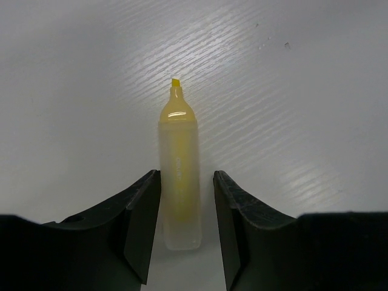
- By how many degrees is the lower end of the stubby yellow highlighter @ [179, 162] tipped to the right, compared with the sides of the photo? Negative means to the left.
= 3
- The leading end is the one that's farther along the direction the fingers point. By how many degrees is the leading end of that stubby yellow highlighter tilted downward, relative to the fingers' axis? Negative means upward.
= -42
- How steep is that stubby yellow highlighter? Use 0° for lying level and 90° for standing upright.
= 0 degrees
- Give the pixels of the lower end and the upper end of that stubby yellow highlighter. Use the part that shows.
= [183, 249] and [175, 79]
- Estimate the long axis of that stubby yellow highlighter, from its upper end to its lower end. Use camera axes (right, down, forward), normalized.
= (0.04, 1.00, 0.03)
